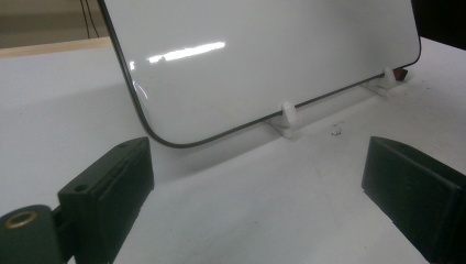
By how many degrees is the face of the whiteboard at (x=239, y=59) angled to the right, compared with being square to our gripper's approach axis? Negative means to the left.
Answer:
28
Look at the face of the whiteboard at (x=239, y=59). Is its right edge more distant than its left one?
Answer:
yes
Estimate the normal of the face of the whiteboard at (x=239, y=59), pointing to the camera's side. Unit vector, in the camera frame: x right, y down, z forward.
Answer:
[0.44, -0.02, -0.90]
